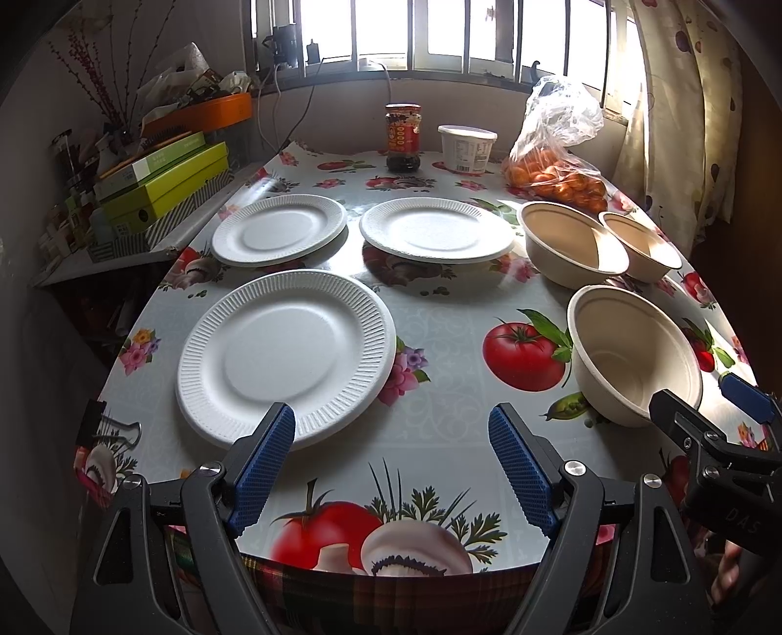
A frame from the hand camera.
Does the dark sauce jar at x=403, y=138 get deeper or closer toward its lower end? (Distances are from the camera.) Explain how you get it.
Ends: lower x=404, y=172; upper x=402, y=103
Axis, upper to lower (right, down, forward): [0.04, 0.72, 0.69]
Result: deeper
